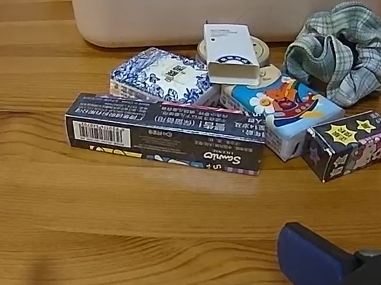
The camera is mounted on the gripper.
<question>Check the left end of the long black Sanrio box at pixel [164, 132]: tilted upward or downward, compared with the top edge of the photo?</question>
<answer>Up</answer>
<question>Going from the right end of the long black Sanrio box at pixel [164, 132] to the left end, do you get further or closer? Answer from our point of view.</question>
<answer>Further</answer>
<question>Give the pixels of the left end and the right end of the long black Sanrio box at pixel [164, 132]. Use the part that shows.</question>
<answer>[64, 116] and [264, 148]</answer>
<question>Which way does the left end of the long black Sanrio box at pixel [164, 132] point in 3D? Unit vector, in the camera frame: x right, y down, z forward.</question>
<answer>(-0.98, -0.16, 0.13)</answer>
